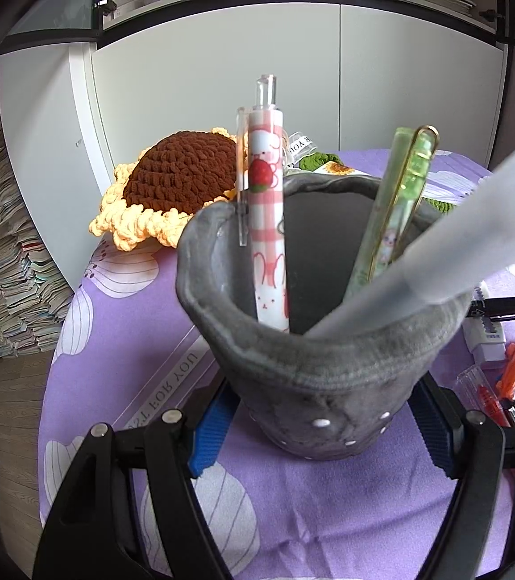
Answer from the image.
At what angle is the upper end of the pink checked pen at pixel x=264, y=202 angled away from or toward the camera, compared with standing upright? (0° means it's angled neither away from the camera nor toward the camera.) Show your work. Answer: Ends: upper x=265, y=74; lower x=272, y=332
Axis, lower to upper (right, down, forward): x=-0.09, y=-0.92, z=-0.38
Up: x=-0.18, y=-0.70, z=-0.70
Result: Away by 22 degrees
